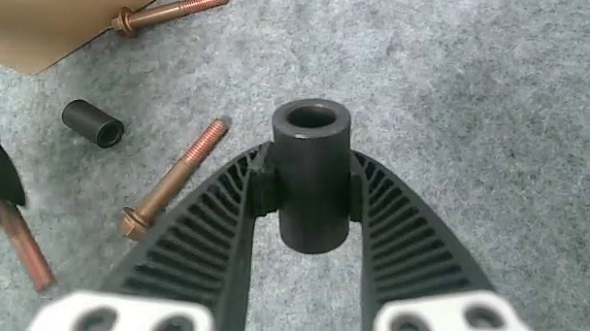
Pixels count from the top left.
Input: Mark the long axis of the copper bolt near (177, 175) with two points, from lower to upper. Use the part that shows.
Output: (124, 235) and (224, 122)
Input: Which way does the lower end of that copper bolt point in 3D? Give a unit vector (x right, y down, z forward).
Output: (-0.63, 0.77, -0.04)
